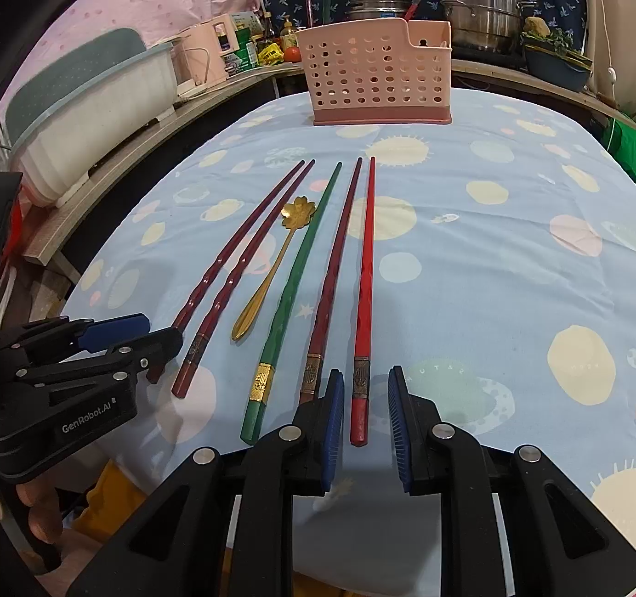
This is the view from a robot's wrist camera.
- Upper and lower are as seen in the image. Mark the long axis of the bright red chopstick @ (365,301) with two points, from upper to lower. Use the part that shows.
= (373,157) and (357,446)
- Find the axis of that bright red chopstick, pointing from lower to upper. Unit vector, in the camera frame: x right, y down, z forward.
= (0.14, -0.81, 0.58)
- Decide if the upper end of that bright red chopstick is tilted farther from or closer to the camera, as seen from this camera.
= farther
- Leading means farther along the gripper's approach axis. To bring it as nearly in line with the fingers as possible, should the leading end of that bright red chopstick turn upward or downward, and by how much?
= turn it 41 degrees down
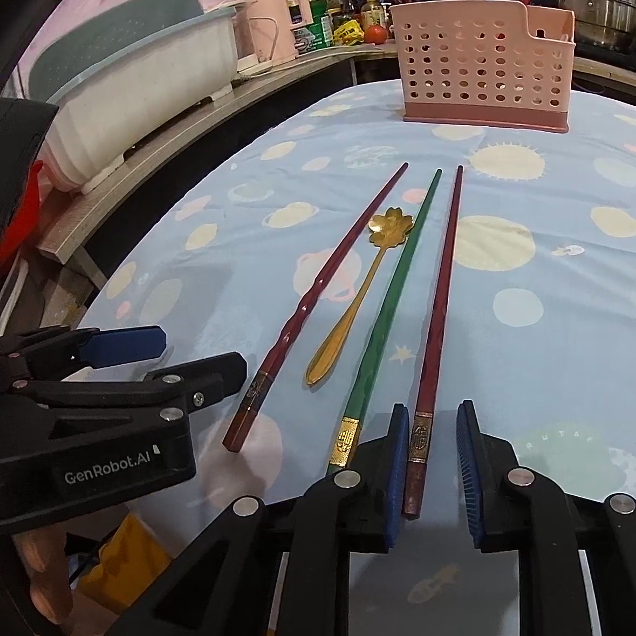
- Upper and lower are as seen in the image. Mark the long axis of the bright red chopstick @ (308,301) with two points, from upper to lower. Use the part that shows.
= (407,163) and (228,450)
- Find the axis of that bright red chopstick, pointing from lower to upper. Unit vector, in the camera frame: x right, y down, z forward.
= (0.45, -0.77, 0.45)
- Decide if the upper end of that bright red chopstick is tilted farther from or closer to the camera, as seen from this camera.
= farther
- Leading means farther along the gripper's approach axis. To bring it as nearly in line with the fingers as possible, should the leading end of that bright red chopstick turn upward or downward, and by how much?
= turn it 41 degrees down
